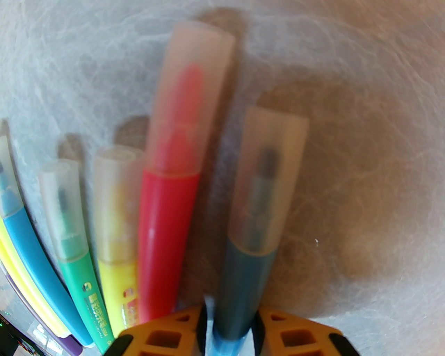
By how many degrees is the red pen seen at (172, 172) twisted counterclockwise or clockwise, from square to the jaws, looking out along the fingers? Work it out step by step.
Ends: upper (206, 24); lower (156, 324)
Axis, lower to upper (right, down, forward): x=0.21, y=-0.95, z=-0.23
Fingers: x=0.01, y=-0.40, z=0.91
Result: Clockwise by 13°
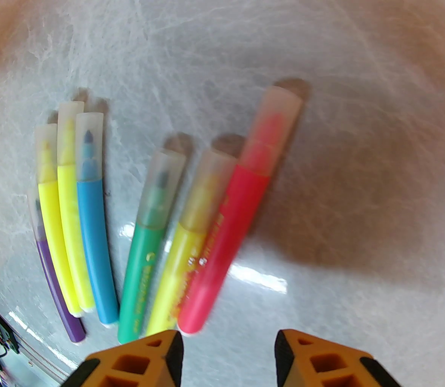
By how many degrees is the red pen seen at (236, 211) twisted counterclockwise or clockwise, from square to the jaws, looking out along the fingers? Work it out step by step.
Ends: upper (286, 89); lower (185, 333)
Axis, lower to upper (right, down, forward): x=0.36, y=-0.91, z=-0.19
Fingers: x=0.00, y=-0.40, z=0.91
Result: Clockwise by 22°
